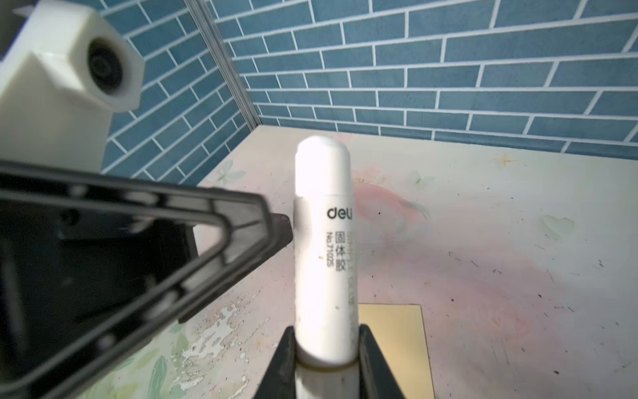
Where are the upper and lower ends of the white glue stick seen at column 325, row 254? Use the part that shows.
column 323, row 136 and column 328, row 398
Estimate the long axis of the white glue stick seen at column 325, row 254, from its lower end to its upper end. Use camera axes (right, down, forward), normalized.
(-0.01, -0.99, 0.16)
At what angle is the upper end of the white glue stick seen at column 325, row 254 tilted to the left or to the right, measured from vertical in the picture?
Left by 1 degree.
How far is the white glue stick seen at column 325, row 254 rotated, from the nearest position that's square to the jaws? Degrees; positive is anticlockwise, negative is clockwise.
1
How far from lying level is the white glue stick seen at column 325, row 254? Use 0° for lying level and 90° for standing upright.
34 degrees.
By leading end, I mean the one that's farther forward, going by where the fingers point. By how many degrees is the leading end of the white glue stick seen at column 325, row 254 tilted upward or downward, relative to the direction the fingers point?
Up by 56 degrees.
